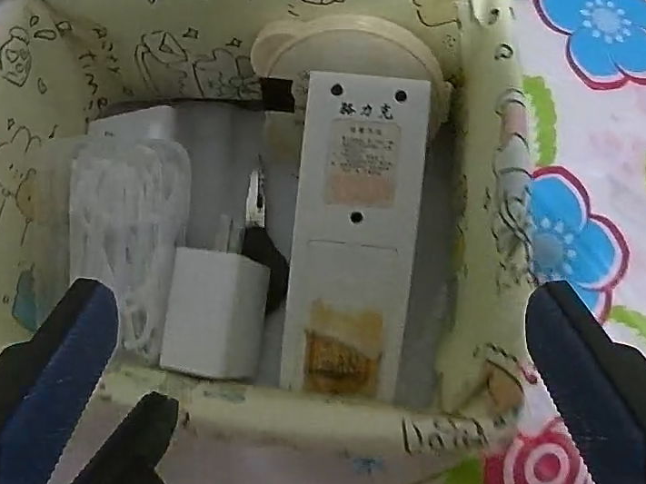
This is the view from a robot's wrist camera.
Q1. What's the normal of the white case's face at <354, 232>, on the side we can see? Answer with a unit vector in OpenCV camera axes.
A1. x=-0.15, y=0.11, z=-0.98

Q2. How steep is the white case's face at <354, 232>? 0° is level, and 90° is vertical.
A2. 23°.

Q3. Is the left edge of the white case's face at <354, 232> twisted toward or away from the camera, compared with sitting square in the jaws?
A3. Away.

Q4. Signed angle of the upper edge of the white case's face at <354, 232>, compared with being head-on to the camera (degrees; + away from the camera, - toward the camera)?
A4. -6

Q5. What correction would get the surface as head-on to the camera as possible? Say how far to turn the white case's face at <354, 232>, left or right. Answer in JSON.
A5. {"turn": "right", "degrees": 5}

